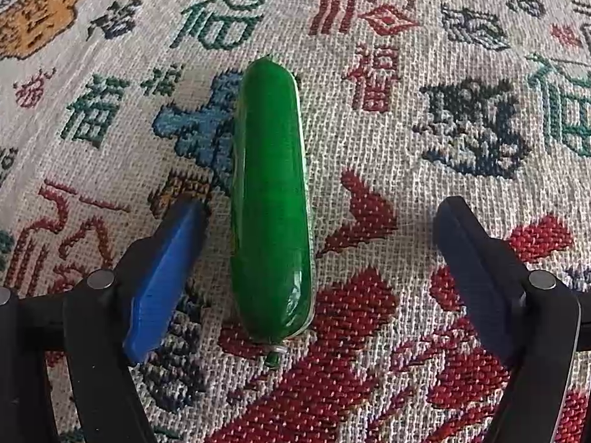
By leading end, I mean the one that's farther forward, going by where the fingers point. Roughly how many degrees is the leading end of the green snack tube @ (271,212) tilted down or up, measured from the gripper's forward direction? Up by 39°.
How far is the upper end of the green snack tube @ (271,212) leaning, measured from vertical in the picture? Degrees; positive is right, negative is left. -2
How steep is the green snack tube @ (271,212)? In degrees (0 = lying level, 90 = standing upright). 1°.
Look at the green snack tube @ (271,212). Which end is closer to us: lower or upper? Lower.
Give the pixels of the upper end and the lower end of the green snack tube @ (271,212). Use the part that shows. (269,57) and (278,365)
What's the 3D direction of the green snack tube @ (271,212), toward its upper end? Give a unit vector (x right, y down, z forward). (-0.05, -0.95, 0.32)
